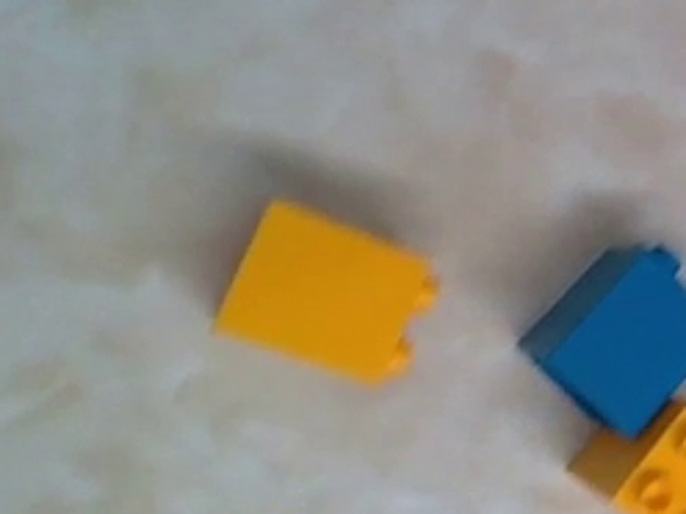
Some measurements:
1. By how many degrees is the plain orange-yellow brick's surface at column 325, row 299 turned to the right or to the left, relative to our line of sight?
3 degrees to the right
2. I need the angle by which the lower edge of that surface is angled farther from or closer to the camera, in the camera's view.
3 degrees farther from the camera
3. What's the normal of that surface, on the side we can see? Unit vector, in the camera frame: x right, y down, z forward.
x=0.07, y=0.01, z=-1.00
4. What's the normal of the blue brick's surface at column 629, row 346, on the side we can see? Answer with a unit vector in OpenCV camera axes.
x=0.08, y=0.01, z=-1.00
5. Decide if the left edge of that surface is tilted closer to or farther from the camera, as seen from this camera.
closer to the camera
